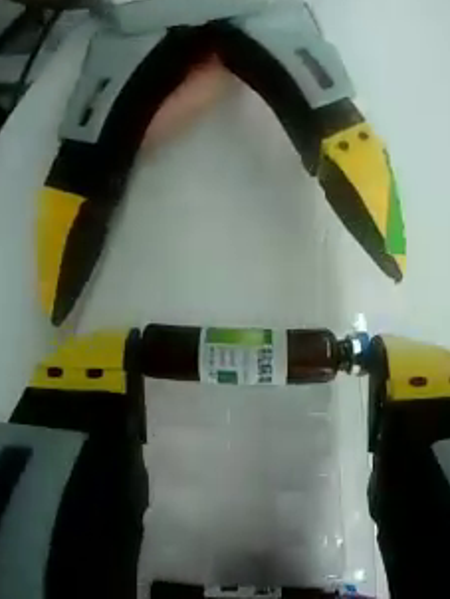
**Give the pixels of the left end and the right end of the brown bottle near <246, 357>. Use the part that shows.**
<137, 348> and <356, 355>

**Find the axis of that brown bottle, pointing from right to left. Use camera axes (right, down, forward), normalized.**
(-1.00, -0.05, 0.00)

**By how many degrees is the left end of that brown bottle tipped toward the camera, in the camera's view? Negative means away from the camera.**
3

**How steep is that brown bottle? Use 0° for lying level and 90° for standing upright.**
5°

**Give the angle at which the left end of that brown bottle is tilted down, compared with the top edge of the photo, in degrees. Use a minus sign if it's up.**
-2

